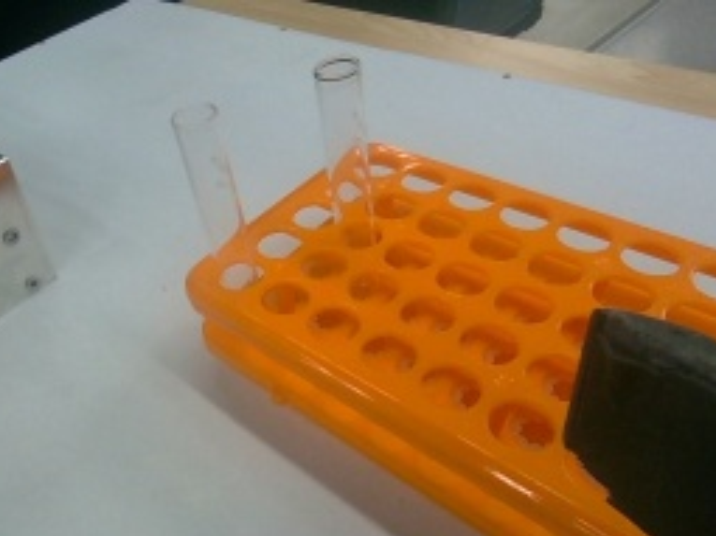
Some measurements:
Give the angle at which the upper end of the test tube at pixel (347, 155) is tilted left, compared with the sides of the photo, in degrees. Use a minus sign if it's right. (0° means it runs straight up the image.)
7
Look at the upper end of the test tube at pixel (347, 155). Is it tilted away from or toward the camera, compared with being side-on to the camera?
toward the camera
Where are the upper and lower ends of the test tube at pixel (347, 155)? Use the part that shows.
(336, 56) and (358, 247)
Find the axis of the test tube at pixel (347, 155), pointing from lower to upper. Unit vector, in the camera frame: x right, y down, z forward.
(-0.09, -0.69, -0.72)
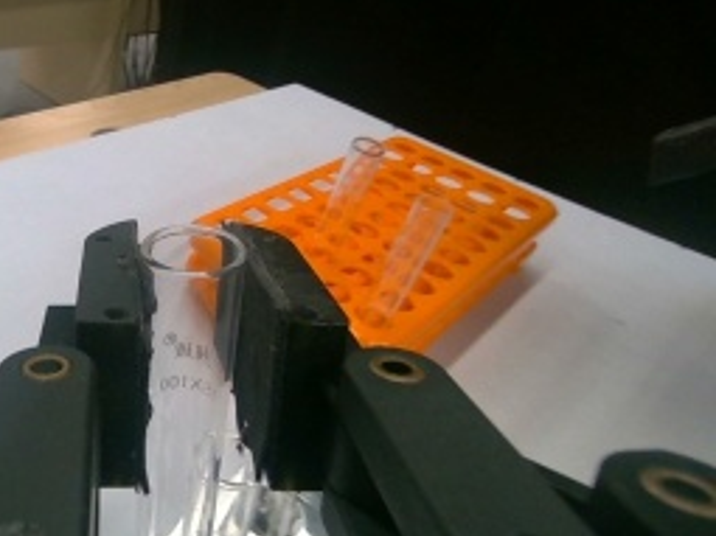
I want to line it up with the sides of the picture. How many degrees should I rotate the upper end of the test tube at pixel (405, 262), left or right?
turn it left by 28 degrees
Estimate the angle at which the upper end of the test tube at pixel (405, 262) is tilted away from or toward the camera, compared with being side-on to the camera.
toward the camera by 39 degrees
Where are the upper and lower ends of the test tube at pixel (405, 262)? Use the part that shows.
(440, 197) and (372, 325)
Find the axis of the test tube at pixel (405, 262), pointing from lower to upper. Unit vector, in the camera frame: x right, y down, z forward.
(0.30, -0.70, -0.65)
